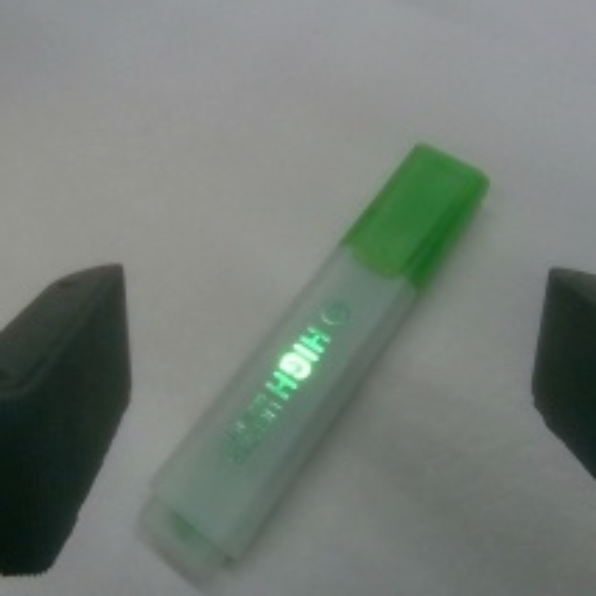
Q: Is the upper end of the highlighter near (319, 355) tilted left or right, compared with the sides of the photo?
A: Right.
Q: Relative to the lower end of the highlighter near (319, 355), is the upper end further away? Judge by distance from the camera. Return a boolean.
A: True
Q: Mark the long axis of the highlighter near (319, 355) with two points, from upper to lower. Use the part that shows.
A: (461, 159) and (167, 563)
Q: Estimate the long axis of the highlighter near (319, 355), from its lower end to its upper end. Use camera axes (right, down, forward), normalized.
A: [0.58, -0.76, 0.30]
